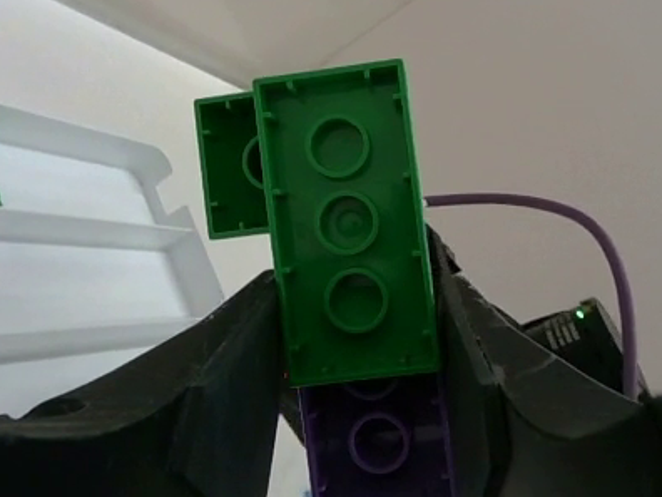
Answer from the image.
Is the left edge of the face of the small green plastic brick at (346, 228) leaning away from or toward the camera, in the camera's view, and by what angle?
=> Away from the camera by 6°.
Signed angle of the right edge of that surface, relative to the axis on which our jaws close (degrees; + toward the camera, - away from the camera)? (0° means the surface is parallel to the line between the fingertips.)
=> 1
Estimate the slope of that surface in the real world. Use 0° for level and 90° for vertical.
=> 74°.
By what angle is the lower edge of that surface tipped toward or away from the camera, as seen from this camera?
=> Toward the camera by 2°.
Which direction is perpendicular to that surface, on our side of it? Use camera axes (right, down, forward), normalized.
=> (-0.12, 0.00, -0.99)
